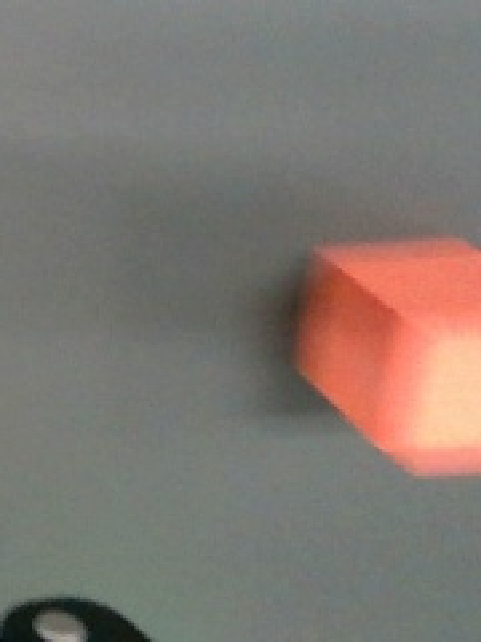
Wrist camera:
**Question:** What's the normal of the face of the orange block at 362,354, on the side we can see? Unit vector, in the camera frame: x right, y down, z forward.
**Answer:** [-0.87, 0.12, -0.48]

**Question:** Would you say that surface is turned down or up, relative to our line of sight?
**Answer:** Down

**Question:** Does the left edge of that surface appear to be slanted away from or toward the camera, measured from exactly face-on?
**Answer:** Away

